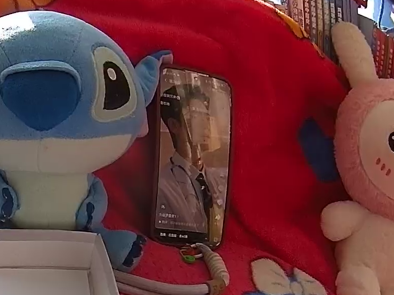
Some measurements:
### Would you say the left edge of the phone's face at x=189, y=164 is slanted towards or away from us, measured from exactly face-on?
towards

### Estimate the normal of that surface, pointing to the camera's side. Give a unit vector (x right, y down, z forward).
x=0.40, y=-0.02, z=-0.91

